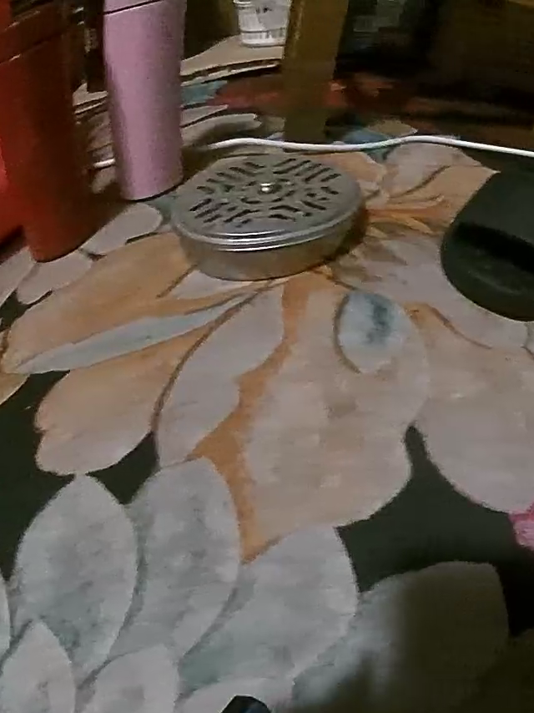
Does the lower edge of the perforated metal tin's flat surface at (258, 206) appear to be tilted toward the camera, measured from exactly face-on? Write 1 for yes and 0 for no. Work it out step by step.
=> Normal (right, down, forward): [-0.07, -0.68, -0.73]
Result: 1
